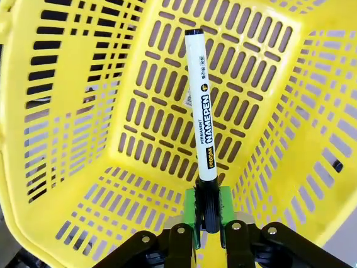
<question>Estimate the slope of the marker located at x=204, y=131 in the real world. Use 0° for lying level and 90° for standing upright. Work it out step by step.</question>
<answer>Ends: upper x=195, y=29; lower x=211, y=233
Axis, lower to upper (right, down, forward): (-0.12, -0.91, -0.39)
Up: (-0.18, 0.36, -0.92)
Result: 3 degrees.</answer>
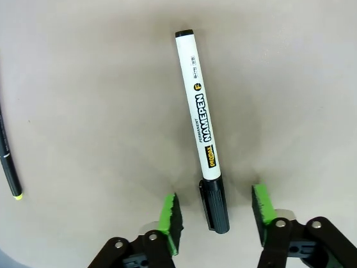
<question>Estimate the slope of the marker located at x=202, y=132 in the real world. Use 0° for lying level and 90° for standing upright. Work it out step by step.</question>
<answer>Ends: upper x=184, y=30; lower x=220, y=233
Axis, lower to upper (right, down, forward): (-0.20, -0.93, -0.30)
Up: (-0.11, 0.41, -0.91)
Result: 5 degrees.</answer>
